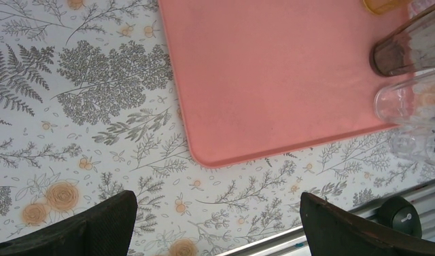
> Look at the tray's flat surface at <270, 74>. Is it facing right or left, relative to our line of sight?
right
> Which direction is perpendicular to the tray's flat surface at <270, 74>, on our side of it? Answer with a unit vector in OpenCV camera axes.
x=0.20, y=-0.03, z=-0.98
